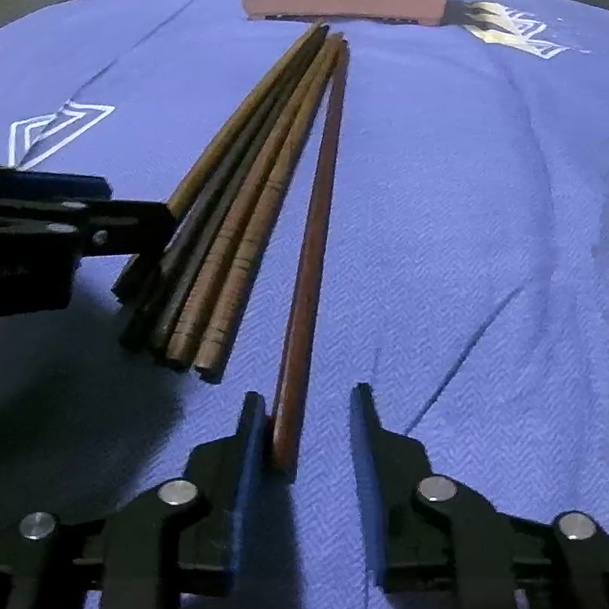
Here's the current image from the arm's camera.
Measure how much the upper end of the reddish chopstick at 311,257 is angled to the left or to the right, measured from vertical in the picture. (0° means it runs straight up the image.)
To the right by 8 degrees.
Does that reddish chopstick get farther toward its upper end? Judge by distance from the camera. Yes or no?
Yes.
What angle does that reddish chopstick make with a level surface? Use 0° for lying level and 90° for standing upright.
0 degrees.
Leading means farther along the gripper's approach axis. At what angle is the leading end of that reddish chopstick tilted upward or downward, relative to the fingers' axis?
Upward by 39 degrees.
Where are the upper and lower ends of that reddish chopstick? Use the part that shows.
344,38 and 279,477
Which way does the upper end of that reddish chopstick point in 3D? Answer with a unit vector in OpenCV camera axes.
x=0.12, y=-0.82, z=0.56
